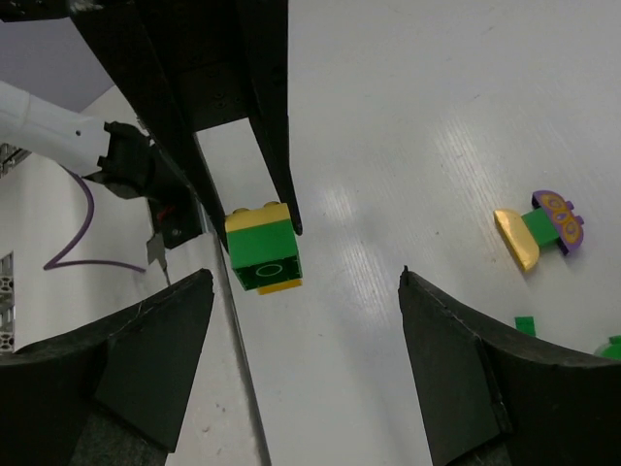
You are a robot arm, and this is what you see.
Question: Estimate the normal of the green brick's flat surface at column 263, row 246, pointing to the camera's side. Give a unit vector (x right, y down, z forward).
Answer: x=-0.03, y=-0.45, z=-0.89

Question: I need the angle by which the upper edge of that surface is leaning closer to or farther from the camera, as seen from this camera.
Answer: farther by 25 degrees

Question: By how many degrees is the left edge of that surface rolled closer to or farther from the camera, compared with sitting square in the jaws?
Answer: 0 degrees

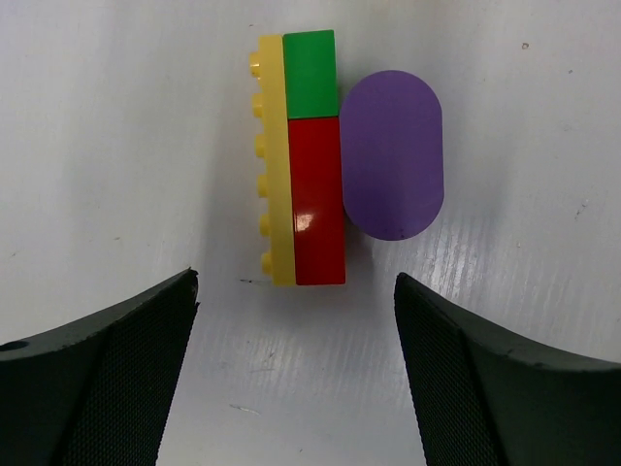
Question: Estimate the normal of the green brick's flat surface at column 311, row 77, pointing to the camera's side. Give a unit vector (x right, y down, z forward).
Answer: x=-0.07, y=0.09, z=-0.99

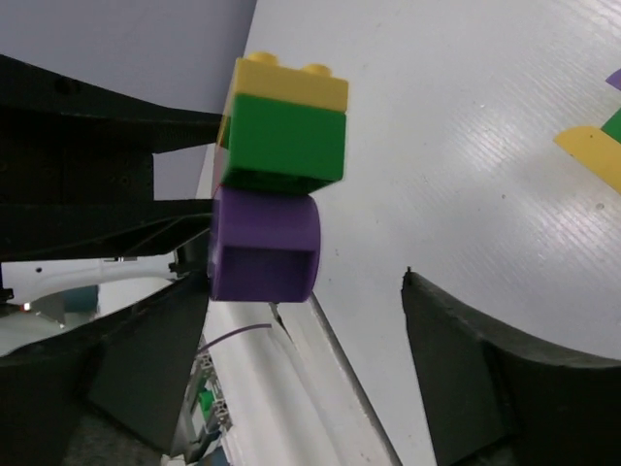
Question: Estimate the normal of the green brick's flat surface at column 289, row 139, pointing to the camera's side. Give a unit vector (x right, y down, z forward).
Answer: x=0.36, y=0.13, z=-0.92

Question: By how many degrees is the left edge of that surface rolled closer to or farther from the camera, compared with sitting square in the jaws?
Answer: closer by 23 degrees

